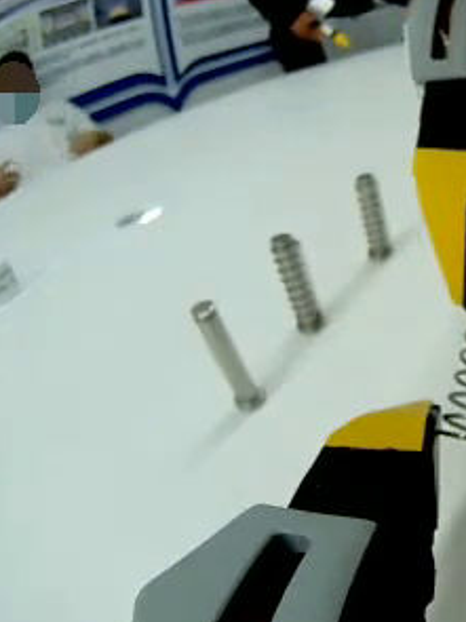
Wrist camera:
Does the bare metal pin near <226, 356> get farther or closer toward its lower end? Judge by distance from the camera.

Farther.

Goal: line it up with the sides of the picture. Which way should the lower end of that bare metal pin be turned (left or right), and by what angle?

Turn it 28 degrees left.

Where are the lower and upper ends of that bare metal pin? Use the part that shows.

<256, 408> and <199, 302>

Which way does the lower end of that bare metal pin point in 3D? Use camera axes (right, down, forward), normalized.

x=0.34, y=0.77, z=0.54

